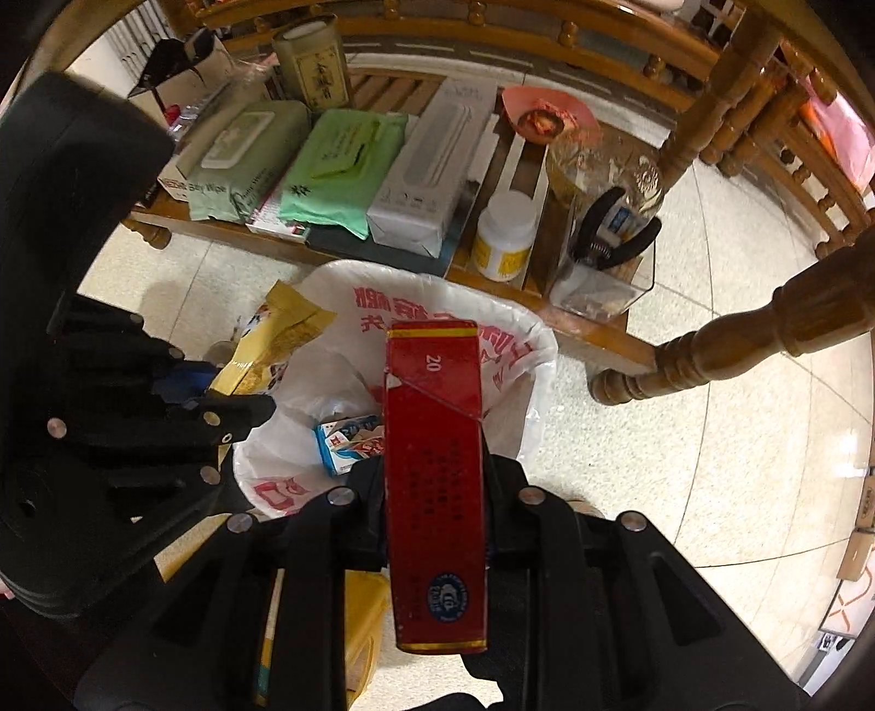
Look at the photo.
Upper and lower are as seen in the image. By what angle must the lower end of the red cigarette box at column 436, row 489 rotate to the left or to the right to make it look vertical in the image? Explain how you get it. Ends: lower column 441, row 654; upper column 431, row 320
Result: Turn it 2° left.
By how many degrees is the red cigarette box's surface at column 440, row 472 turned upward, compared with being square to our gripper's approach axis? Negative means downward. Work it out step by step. Normal (right, down, forward): [0.00, -0.24, -0.97]
Fingers: [0.00, -0.27, 0.96]
Result: 29
